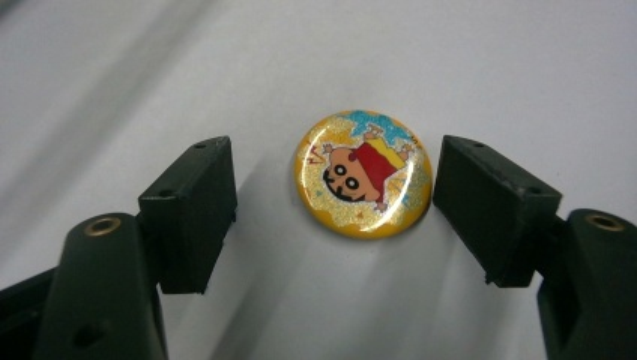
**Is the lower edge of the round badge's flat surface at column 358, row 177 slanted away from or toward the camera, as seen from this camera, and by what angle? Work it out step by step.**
Normal (right, down, forward): x=0.02, y=-0.30, z=-0.96
Result: 18° toward the camera

